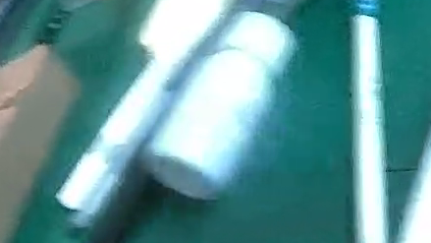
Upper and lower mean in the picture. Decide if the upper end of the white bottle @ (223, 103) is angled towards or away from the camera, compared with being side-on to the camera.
away from the camera

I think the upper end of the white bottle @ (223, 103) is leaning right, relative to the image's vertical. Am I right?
yes

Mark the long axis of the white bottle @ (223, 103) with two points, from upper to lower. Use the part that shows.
(270, 14) and (179, 193)

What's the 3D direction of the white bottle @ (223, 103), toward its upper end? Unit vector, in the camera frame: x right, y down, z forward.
(0.40, -0.79, 0.47)

